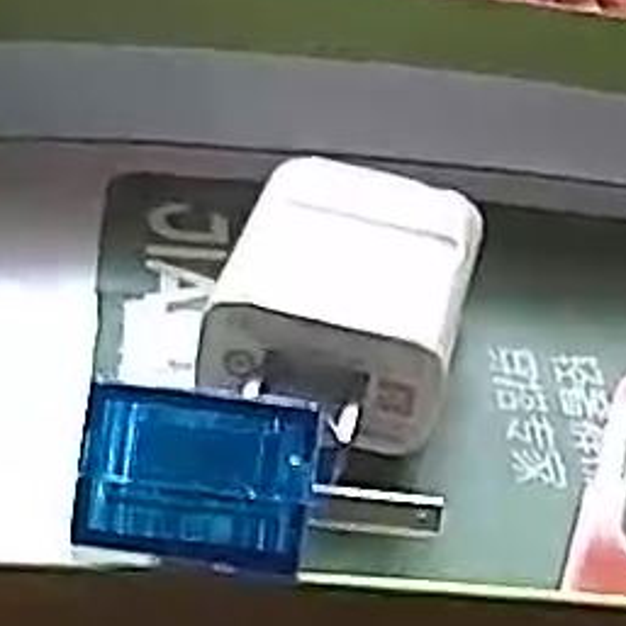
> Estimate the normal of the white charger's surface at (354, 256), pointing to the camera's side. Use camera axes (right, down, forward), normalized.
x=0.13, y=-0.80, z=-0.59
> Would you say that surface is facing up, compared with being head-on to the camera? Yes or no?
yes
